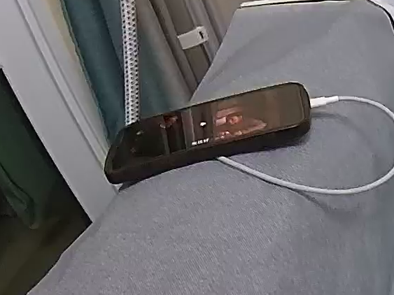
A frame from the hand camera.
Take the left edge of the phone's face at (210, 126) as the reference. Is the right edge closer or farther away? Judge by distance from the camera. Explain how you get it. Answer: Normal (right, down, forward): x=-0.30, y=-0.81, z=-0.50
Result: closer
